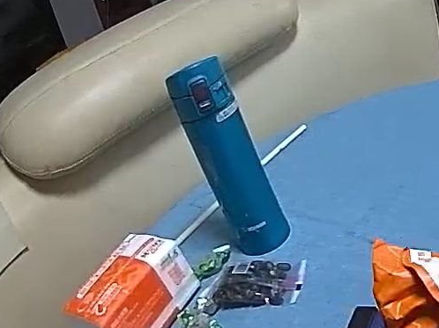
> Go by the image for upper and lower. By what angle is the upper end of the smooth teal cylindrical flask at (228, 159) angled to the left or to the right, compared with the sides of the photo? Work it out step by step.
Ends: upper (190, 64); lower (271, 252)
Result: 23° to the left.
